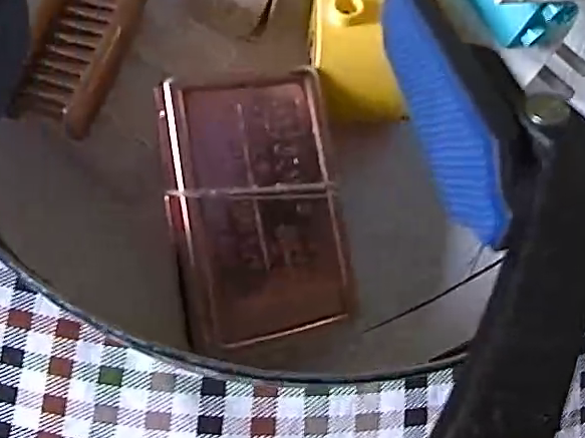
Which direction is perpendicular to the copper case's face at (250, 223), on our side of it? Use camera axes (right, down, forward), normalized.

[0.18, -0.10, -0.98]

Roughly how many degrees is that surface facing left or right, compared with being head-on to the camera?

7 degrees right

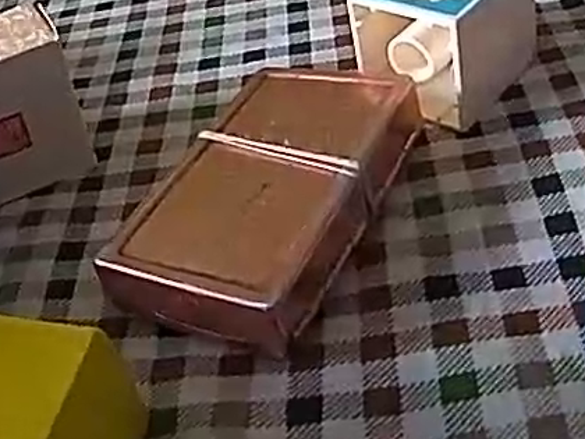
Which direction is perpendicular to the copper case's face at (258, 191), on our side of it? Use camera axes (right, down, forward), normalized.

[-0.18, -0.72, -0.67]

